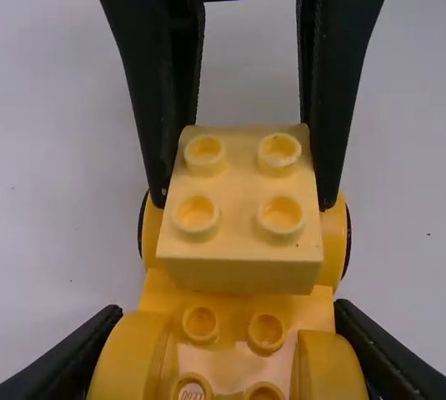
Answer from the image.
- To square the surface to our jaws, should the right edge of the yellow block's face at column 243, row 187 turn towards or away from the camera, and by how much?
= Turn it away from the camera by 3°.
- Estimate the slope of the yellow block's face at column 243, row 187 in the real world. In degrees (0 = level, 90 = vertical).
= 8°.
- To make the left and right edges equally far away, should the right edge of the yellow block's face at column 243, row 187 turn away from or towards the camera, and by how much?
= 0°.
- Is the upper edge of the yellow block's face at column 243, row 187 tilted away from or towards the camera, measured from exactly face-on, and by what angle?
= Away by 30°.
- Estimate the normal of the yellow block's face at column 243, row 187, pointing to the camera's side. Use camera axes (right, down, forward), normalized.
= x=-0.06, y=-0.46, z=-0.88
